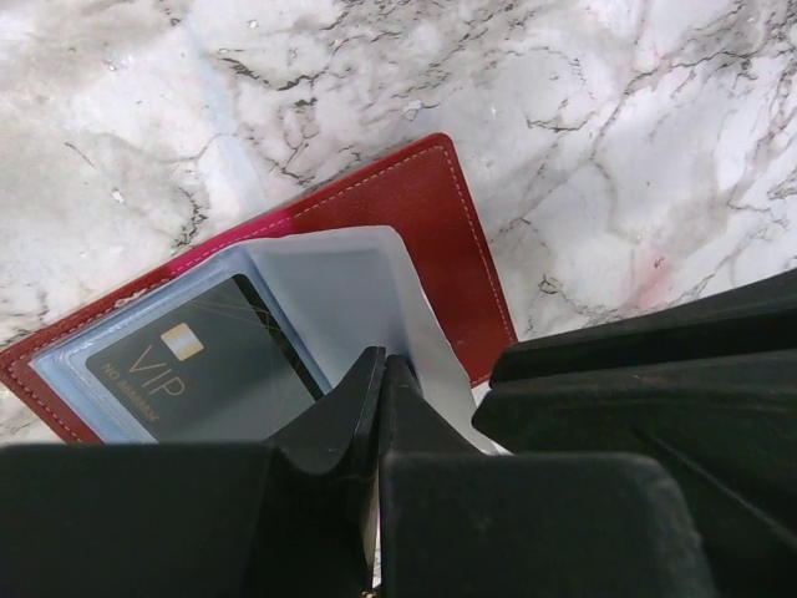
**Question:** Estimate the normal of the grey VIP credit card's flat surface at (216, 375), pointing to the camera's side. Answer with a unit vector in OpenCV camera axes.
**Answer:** x=0.37, y=0.34, z=-0.87

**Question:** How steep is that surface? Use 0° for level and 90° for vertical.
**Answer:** 1 degree

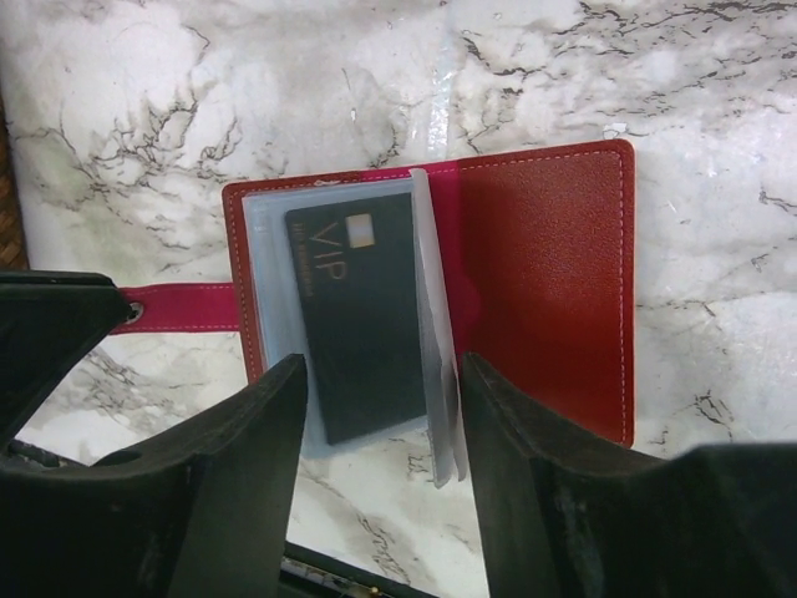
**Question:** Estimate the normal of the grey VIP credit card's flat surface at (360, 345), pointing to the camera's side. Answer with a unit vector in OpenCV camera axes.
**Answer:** x=0.09, y=0.17, z=-0.98

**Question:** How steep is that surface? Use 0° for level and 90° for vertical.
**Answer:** 28 degrees

